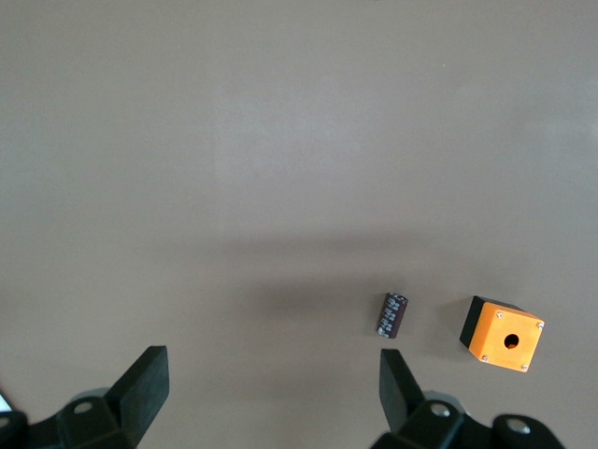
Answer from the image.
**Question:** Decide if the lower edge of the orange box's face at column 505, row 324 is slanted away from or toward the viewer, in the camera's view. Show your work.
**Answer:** Normal (right, down, forward): [-0.01, 0.10, -0.99]
Result: away

